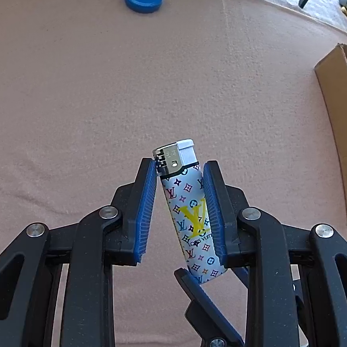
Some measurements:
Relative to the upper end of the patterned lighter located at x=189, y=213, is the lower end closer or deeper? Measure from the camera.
deeper
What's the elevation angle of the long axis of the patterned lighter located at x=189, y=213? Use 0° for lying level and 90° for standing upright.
11 degrees
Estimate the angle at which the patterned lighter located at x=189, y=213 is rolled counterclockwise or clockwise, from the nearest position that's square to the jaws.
CCW by 14 degrees
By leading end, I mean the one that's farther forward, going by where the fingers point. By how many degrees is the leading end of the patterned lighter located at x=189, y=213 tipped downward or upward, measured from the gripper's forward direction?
up by 63 degrees
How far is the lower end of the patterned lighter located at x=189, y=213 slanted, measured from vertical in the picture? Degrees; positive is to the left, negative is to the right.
-13
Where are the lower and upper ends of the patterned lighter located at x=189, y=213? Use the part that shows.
x=205, y=282 and x=174, y=142
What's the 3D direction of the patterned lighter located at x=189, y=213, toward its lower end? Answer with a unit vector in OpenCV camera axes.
(0.21, 0.97, 0.09)
